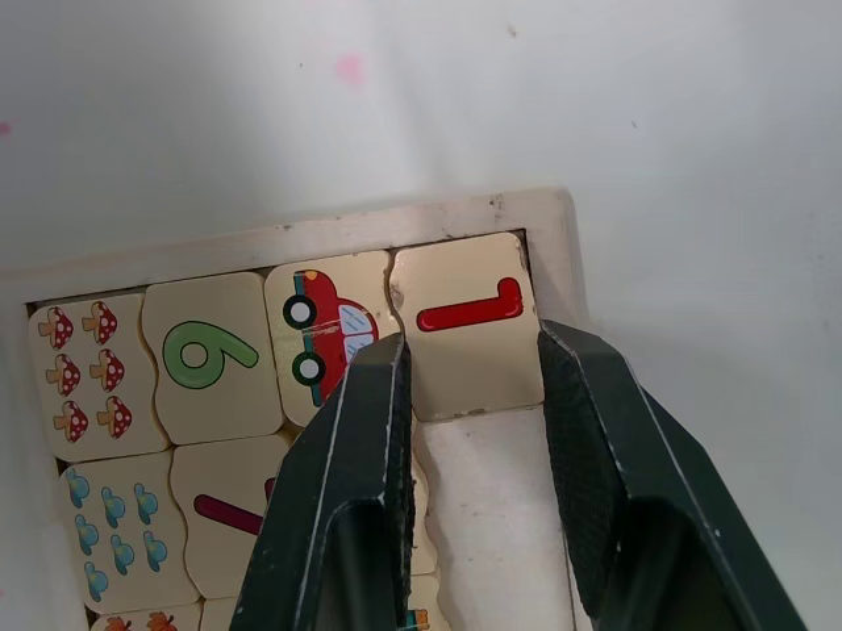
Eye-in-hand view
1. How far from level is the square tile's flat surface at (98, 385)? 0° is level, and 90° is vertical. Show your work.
Normal (right, down, forward): (-0.11, 0.06, -0.99)
Up: (-0.05, 0.06, -1.00)
Result: 3 degrees
